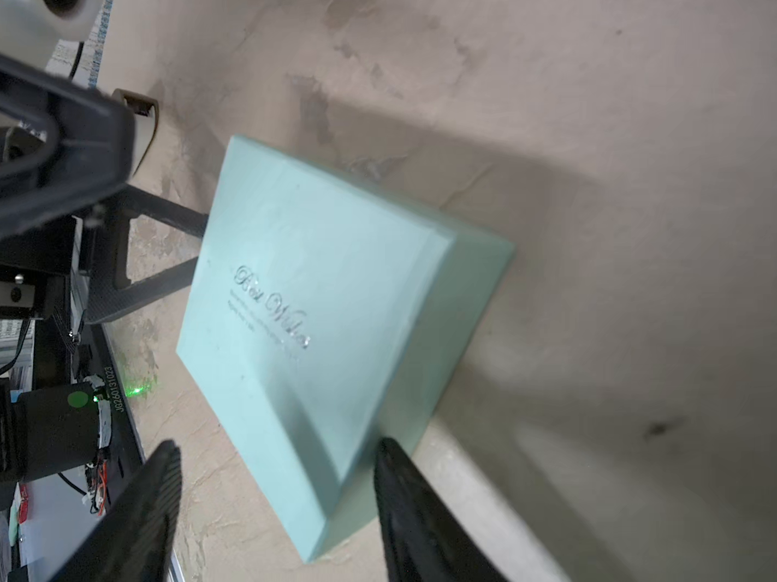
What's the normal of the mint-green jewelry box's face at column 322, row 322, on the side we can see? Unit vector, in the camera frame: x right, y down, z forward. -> (-0.48, -0.01, -0.88)
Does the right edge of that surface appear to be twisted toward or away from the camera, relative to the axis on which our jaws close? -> Toward.
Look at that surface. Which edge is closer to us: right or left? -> Right.
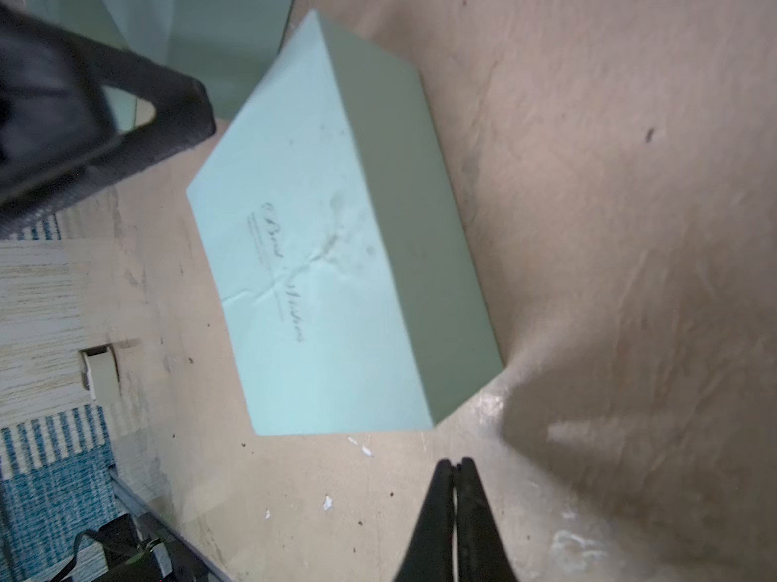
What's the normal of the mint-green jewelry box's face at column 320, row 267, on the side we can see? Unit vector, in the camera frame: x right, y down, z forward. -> (-0.69, 0.17, -0.70)
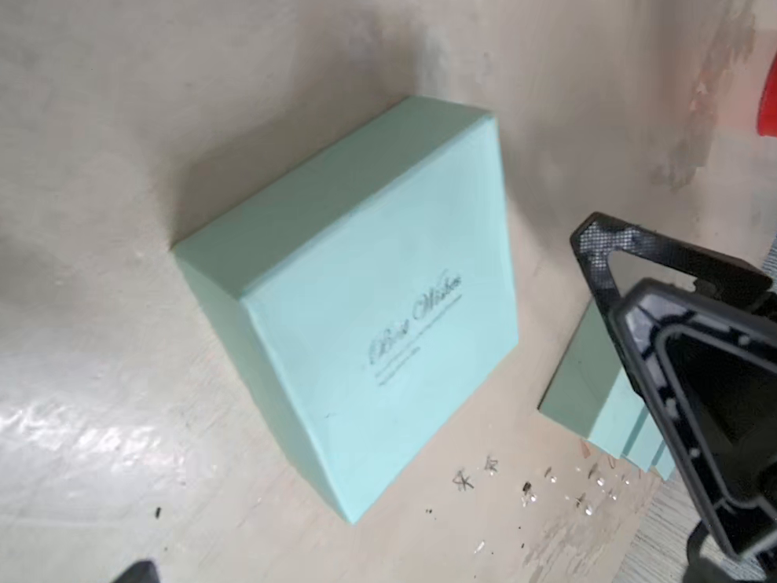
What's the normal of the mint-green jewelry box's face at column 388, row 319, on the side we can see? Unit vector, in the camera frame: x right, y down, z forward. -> (0.64, 0.31, -0.70)
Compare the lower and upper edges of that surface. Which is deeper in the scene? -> Lower.
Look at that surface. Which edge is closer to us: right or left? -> Left.
